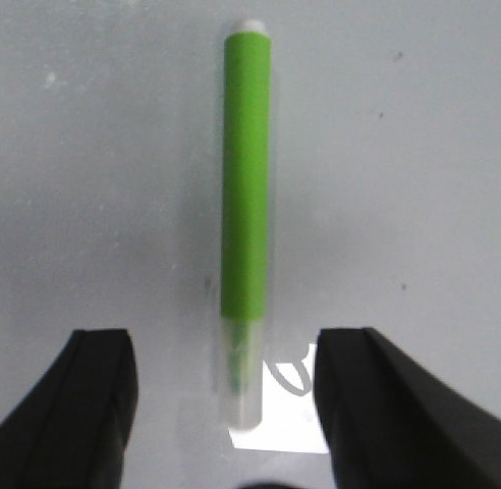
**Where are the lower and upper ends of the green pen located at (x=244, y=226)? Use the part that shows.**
(x=241, y=428) and (x=248, y=20)

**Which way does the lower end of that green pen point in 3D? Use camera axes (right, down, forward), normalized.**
(-0.02, 1.00, 0.09)

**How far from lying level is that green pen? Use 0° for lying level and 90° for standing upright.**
4 degrees

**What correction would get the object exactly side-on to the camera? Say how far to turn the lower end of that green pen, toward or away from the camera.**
Turn it toward the camera by 3 degrees

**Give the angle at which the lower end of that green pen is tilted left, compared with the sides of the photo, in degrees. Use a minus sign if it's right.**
1

